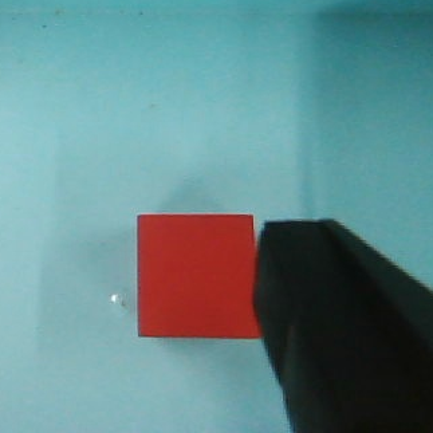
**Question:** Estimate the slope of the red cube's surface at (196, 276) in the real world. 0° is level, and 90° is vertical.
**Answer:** 3 degrees

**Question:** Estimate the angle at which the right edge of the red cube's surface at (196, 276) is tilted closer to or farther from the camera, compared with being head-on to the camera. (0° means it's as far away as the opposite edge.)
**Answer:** Farther from the camera by 3 degrees

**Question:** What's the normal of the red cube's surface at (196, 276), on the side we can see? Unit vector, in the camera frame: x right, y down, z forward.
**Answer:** [0.09, -0.17, -0.98]

